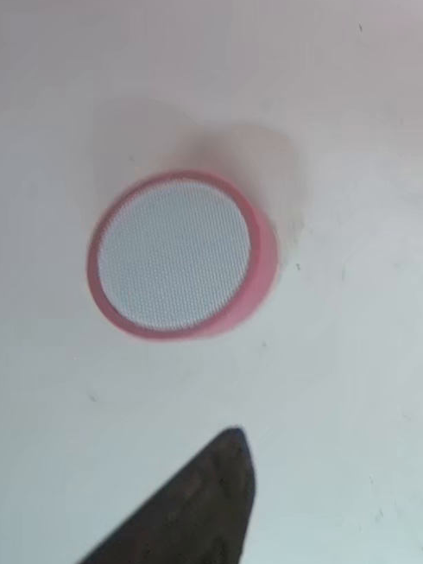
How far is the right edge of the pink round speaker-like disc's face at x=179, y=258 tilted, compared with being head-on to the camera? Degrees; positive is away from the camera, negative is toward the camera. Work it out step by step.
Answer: Normal (right, down, forward): (-0.23, -0.07, -0.97)
Result: -16
